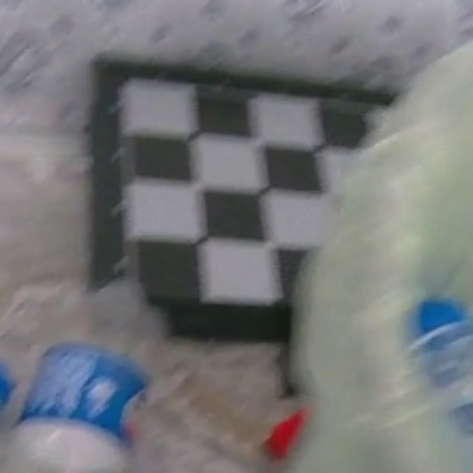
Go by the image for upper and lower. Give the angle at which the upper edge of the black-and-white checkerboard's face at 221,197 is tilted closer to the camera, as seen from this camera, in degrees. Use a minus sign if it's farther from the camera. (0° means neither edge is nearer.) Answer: -43
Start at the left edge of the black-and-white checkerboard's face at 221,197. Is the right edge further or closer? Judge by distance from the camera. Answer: Further
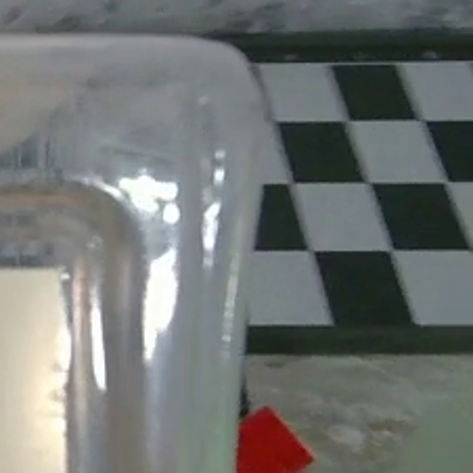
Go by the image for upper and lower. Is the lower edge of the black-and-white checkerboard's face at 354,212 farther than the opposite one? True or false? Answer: False
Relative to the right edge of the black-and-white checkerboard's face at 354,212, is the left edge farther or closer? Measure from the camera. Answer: Closer
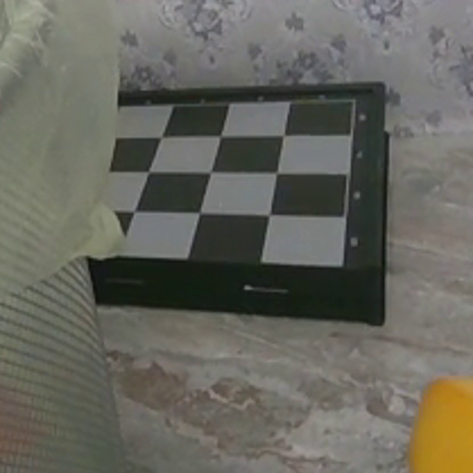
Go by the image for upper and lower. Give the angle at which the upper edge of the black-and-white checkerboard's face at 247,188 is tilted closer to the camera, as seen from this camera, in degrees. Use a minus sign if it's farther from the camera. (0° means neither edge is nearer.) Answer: -52
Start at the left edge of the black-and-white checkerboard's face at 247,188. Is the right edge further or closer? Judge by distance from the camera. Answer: Closer
